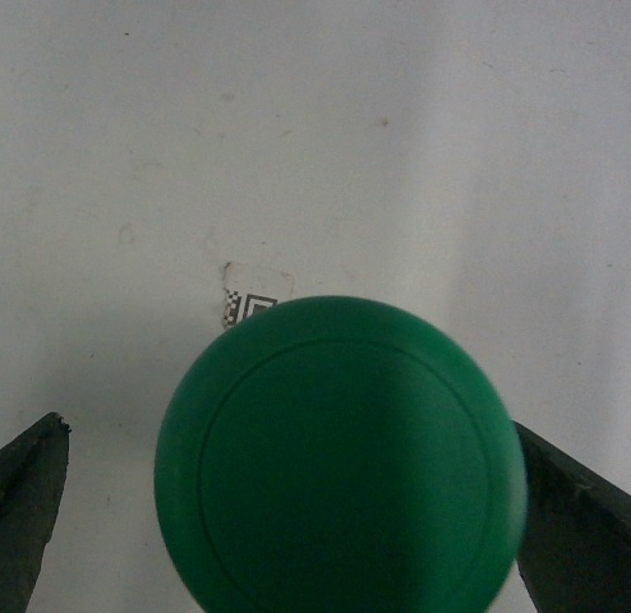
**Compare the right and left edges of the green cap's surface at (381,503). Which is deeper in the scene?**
The right edge.

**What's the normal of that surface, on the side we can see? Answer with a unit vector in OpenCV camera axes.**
(0.18, -0.10, -0.98)

